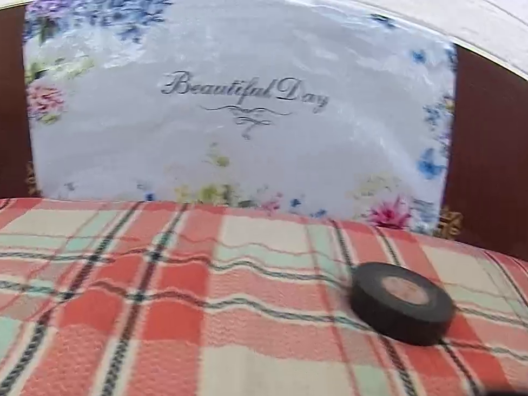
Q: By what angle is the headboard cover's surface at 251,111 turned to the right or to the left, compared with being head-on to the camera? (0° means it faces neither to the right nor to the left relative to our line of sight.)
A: Right by 3°.
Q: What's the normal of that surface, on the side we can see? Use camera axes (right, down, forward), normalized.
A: x=0.07, y=0.22, z=-0.97
